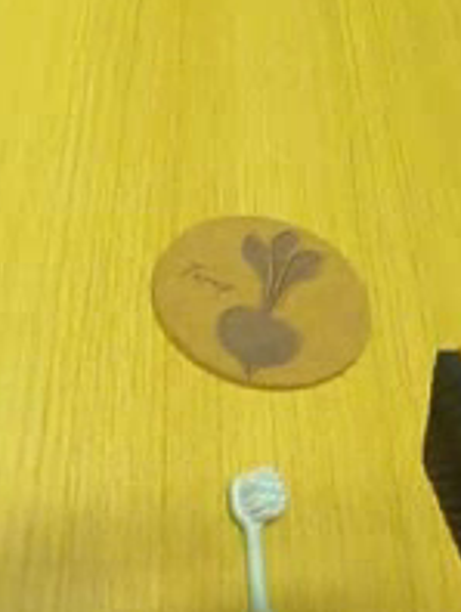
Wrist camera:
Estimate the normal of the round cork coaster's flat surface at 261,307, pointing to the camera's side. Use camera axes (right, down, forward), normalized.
(0.29, -0.53, -0.79)

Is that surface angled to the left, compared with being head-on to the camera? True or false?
False.

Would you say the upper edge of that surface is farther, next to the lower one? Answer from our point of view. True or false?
True.

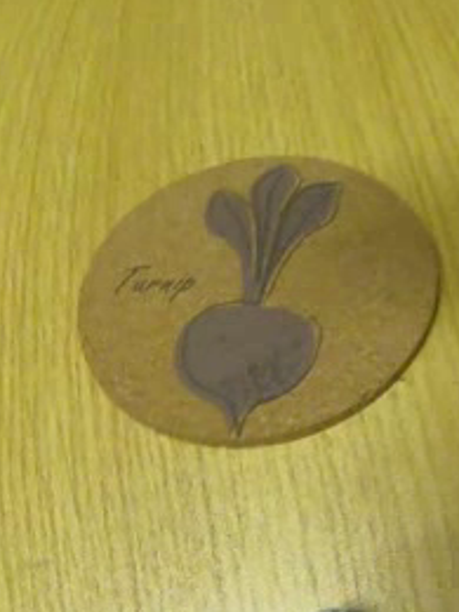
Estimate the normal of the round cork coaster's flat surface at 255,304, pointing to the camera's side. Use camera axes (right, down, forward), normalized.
(-0.23, -0.46, -0.86)

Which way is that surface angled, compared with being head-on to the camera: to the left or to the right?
Left.

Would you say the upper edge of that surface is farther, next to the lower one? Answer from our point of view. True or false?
True.

